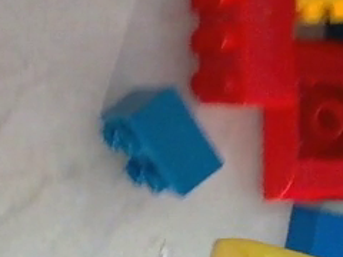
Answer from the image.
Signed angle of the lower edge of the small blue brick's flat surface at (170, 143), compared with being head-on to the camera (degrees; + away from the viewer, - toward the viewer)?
3

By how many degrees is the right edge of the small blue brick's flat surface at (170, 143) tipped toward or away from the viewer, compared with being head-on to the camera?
23 degrees away from the viewer.

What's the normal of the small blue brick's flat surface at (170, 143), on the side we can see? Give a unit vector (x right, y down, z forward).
[0.39, 0.03, -0.92]

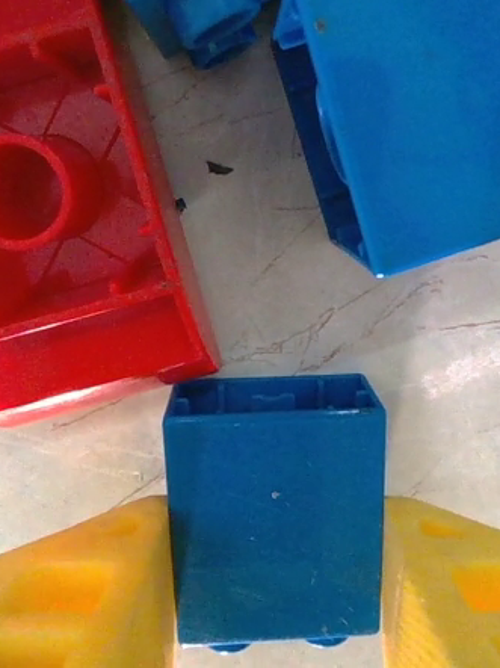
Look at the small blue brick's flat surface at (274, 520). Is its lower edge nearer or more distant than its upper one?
More distant.

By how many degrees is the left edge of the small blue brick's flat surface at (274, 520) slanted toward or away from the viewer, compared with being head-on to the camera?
0 degrees.

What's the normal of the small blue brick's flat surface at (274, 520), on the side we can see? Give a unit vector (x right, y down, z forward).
[-0.03, 0.23, -0.97]

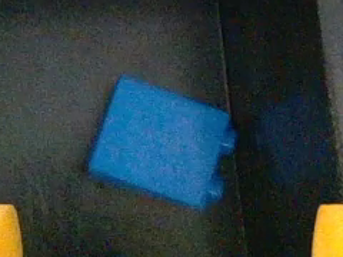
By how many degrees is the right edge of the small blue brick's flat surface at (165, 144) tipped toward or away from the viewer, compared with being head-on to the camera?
9 degrees away from the viewer.

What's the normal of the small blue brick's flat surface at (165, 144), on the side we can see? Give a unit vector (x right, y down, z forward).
[0.17, -0.11, -0.98]

